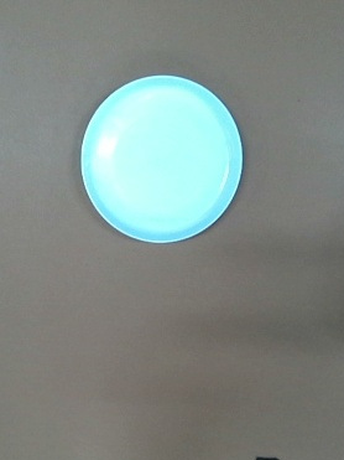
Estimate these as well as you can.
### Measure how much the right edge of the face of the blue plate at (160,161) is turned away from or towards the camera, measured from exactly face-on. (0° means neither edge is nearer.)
away by 1 degree

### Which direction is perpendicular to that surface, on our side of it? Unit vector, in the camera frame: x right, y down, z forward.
(0.04, 0.13, -0.99)

